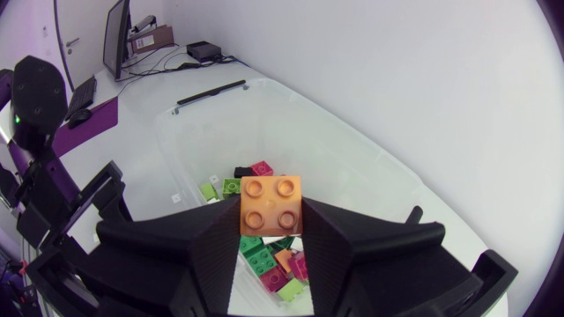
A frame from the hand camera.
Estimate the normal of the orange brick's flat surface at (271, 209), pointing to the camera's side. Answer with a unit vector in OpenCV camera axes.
(0.01, -0.34, -0.94)

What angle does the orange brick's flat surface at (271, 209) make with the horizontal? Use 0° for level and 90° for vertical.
24°.

